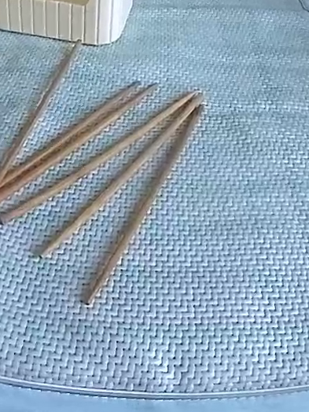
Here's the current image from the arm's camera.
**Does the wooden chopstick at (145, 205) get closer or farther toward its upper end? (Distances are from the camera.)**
farther

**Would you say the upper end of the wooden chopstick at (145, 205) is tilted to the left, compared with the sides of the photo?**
no

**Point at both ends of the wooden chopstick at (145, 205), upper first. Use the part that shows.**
(201, 105) and (85, 303)

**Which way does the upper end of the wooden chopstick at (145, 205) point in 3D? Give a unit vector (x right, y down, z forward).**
(0.37, -0.69, 0.62)

